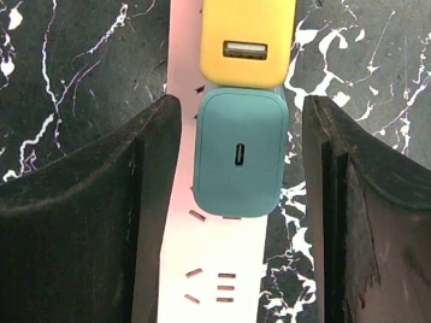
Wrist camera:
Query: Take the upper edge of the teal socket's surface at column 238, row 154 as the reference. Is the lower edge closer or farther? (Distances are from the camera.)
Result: Farther.
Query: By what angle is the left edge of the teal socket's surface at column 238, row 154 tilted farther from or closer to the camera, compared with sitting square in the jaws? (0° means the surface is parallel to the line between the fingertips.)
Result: 0°.
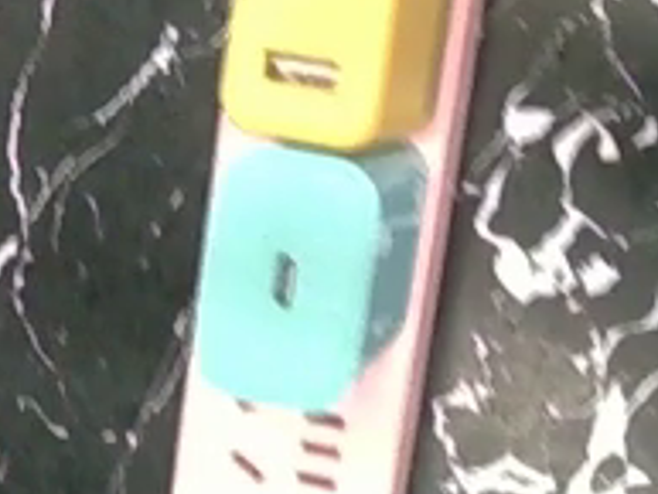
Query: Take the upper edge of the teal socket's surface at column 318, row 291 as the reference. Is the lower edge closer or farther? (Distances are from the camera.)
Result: Farther.
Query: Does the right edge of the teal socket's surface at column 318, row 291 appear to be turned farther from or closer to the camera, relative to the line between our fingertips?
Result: Closer.
